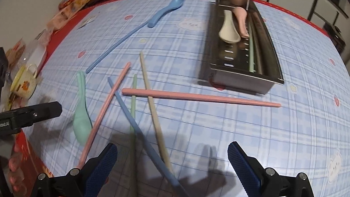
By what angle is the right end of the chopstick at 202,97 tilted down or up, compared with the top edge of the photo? 5° down
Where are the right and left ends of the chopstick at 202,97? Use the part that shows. 281,105 and 121,91
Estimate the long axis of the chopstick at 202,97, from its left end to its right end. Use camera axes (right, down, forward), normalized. x=0.98, y=0.08, z=-0.15
